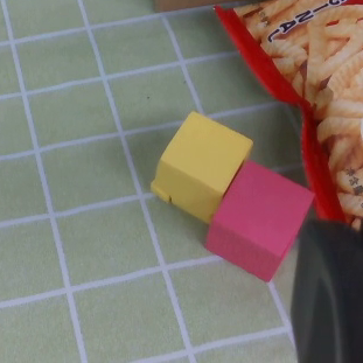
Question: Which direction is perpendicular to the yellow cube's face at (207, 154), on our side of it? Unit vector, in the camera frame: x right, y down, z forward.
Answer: [0.09, -0.46, -0.89]

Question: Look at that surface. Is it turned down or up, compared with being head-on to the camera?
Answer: Up

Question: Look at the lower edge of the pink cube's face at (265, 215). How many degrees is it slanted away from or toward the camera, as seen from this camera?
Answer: Toward by 25°

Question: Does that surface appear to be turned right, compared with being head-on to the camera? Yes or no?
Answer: Yes

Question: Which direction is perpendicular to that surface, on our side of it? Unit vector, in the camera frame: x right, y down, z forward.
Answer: [0.07, -0.45, -0.89]

